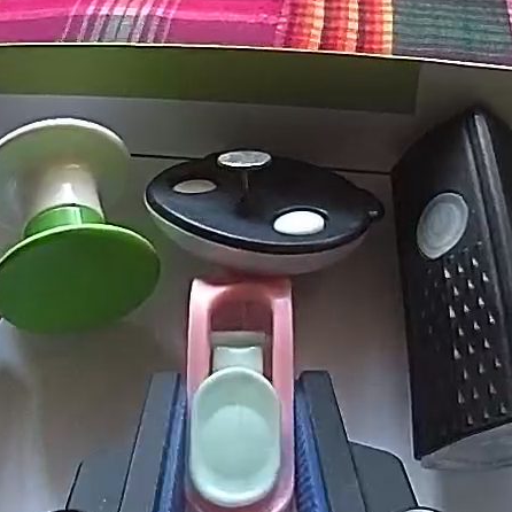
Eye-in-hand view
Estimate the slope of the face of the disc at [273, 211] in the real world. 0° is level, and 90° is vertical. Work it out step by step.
Normal (right, down, forward): (0.05, -0.77, -0.64)
Up: (-0.08, -0.56, -0.83)
Result: 18 degrees.
